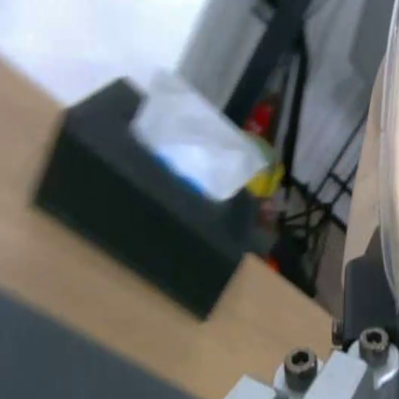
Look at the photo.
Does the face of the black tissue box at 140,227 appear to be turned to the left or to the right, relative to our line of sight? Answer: To the left.
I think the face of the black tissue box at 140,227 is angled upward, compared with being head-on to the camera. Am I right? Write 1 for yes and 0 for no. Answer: 0
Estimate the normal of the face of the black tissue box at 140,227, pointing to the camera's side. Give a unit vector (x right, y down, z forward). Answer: [-0.24, 0.41, -0.88]
